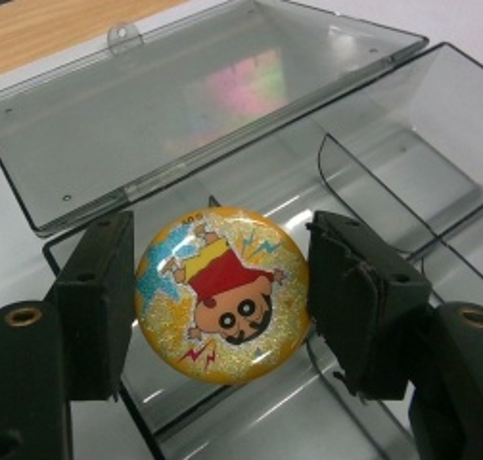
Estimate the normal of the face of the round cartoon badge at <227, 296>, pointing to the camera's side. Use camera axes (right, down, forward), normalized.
(0.09, -0.45, -0.89)

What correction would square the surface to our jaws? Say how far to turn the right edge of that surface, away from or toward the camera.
Turn it 2° away from the camera.

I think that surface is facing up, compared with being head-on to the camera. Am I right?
Yes.

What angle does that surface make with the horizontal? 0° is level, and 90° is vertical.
3°.

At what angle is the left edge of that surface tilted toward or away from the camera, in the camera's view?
4° toward.

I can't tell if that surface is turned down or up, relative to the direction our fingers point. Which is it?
Up.

